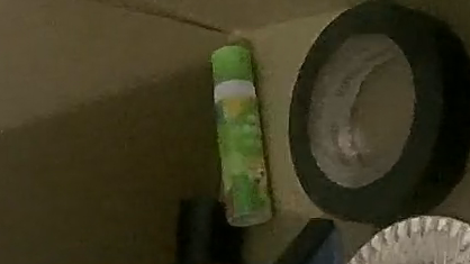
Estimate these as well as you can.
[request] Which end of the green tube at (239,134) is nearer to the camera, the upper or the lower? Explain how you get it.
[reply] Ends: lower (250,228); upper (230,41)
Axis, upper to lower (right, down, forward): (0.10, 0.96, -0.28)
Result: Lower.
